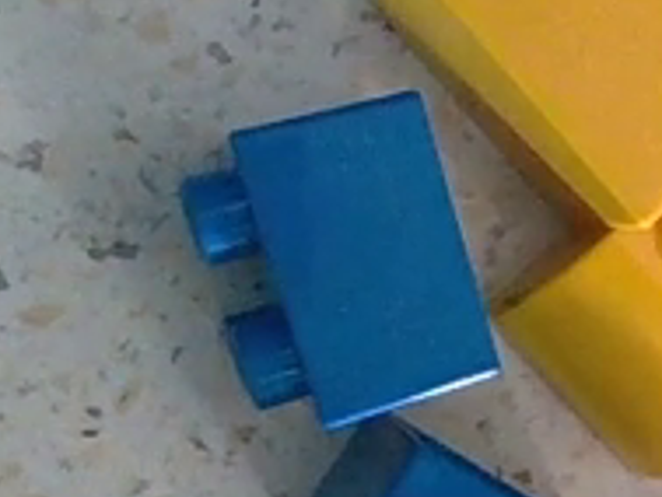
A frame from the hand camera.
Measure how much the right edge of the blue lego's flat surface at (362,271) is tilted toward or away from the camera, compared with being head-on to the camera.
7 degrees away

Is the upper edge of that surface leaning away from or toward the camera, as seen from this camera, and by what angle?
1 degree toward

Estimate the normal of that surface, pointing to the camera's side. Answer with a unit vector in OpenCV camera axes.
[0.10, 0.01, -0.99]

